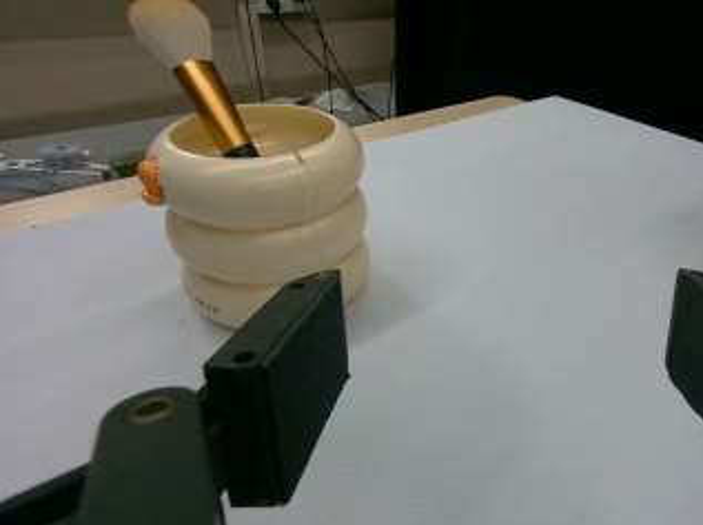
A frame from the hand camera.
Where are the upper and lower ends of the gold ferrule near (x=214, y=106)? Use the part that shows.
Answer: (x=189, y=60) and (x=236, y=148)
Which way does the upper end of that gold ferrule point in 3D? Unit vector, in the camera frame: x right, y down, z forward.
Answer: [-0.44, -0.89, -0.13]
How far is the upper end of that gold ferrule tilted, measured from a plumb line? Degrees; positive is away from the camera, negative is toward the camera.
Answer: 30
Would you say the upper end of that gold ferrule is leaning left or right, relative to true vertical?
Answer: Left.
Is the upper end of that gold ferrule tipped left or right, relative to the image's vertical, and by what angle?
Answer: 28° left.
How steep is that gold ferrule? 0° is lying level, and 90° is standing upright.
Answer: 56°.
